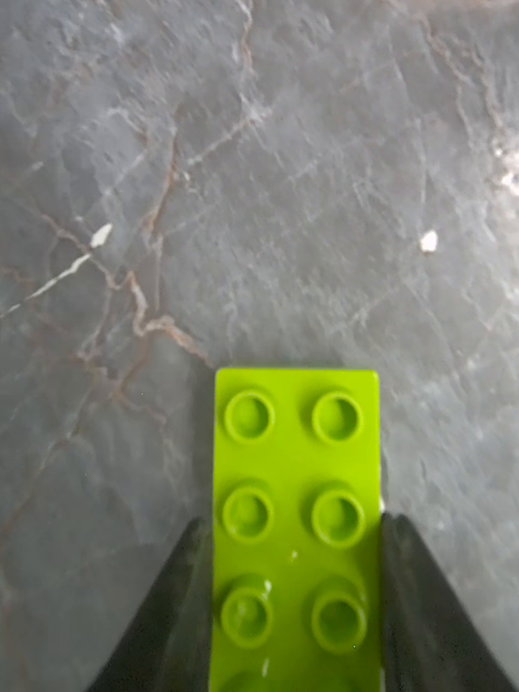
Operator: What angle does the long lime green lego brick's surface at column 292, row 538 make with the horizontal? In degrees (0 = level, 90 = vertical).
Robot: 6°.
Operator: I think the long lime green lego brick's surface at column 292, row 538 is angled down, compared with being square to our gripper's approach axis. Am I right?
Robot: No.
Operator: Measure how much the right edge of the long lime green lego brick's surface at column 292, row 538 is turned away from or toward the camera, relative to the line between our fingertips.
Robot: Toward the camera by 4°.
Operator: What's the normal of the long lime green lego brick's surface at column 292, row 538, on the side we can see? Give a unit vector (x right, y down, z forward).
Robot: x=-0.14, y=-0.01, z=-0.99
